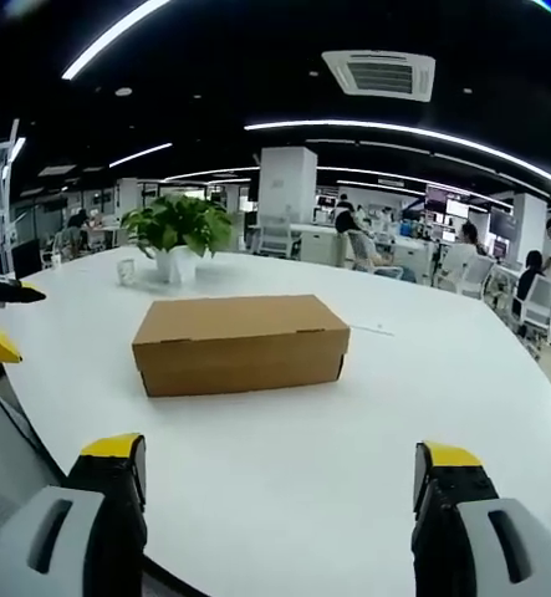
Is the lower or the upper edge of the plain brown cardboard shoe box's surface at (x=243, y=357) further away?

The lower edge

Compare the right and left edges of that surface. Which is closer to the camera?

The left edge

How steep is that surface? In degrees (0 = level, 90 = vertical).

89 degrees

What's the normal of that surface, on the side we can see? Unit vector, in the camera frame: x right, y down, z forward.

(0.23, 0.35, -0.91)

